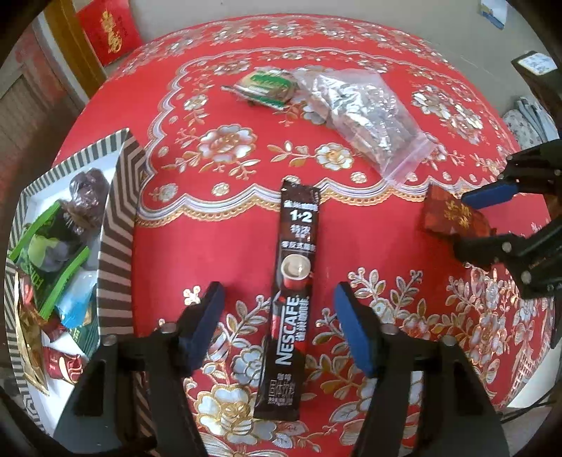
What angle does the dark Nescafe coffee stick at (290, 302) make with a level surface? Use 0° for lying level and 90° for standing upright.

1°

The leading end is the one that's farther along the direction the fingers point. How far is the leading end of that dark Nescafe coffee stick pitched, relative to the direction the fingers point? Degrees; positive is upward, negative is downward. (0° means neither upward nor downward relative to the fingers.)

54

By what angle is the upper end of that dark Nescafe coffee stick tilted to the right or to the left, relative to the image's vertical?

right by 5°

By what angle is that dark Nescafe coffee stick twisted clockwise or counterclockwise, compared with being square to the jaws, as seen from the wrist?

CW by 6°

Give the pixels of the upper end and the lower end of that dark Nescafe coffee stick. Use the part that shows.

(299, 181) and (278, 420)

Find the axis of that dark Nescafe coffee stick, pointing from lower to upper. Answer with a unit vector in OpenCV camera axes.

x=0.09, y=-0.92, z=0.37

